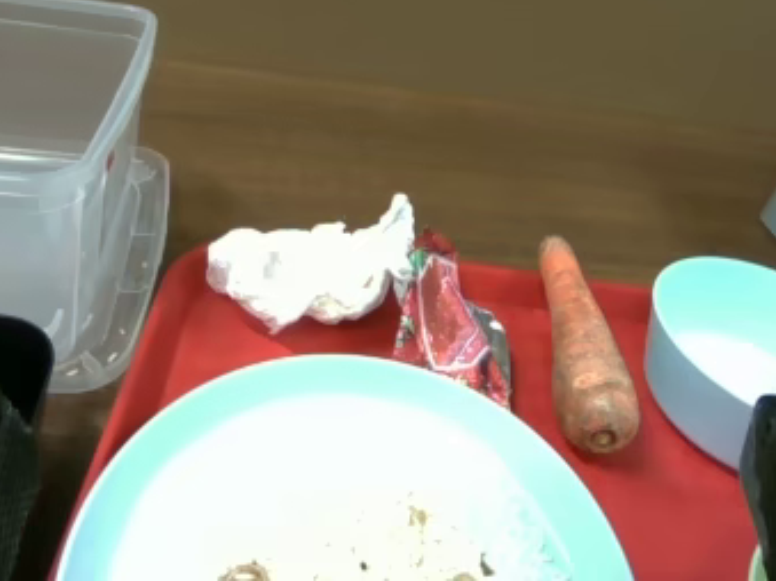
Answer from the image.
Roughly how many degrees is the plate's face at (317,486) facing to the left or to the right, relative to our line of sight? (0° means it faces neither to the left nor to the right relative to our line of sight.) right by 9°
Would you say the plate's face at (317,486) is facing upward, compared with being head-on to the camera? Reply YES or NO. YES
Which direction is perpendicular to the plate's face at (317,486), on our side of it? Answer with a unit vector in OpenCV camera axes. [0.19, -0.73, -0.65]
